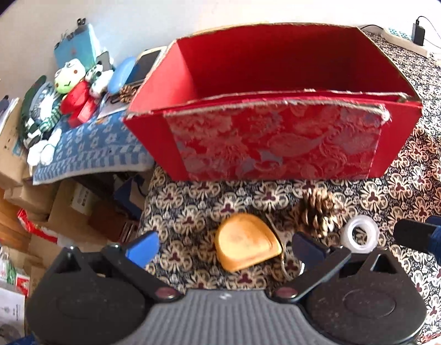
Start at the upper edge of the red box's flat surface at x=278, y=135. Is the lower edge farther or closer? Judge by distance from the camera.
Farther
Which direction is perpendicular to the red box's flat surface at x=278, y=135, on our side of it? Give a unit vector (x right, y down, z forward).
x=-0.13, y=0.86, z=-0.49
